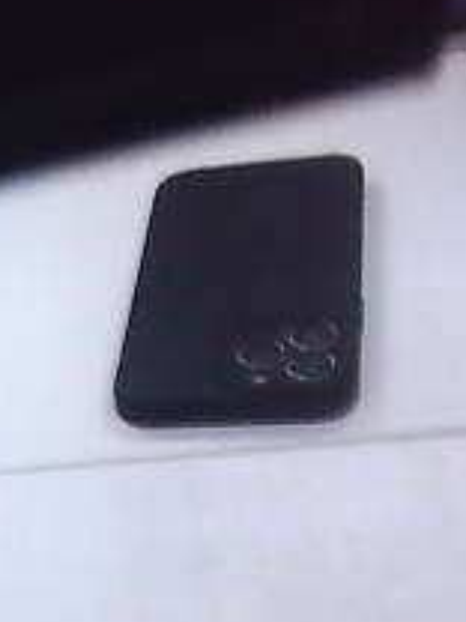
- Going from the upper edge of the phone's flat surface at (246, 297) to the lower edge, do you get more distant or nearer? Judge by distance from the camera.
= nearer
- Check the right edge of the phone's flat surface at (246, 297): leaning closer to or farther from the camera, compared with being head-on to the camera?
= closer
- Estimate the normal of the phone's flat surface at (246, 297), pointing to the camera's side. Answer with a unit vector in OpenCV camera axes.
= [-0.09, -0.82, -0.57]
